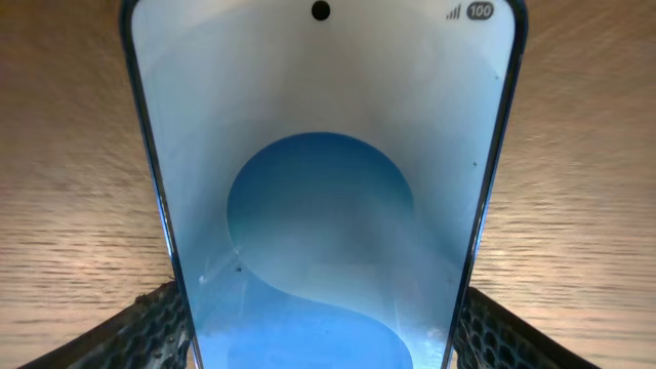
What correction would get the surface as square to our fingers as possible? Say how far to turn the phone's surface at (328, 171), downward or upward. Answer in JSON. {"turn": "down", "degrees": 4}
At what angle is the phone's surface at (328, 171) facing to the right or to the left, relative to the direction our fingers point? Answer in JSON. {"direction": "left", "degrees": 2}
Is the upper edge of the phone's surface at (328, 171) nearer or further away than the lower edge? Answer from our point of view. Nearer
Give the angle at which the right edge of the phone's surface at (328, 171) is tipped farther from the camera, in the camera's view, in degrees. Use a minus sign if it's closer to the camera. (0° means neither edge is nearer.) -2
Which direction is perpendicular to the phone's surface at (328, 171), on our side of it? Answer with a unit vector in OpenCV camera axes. x=-0.03, y=0.38, z=-0.92
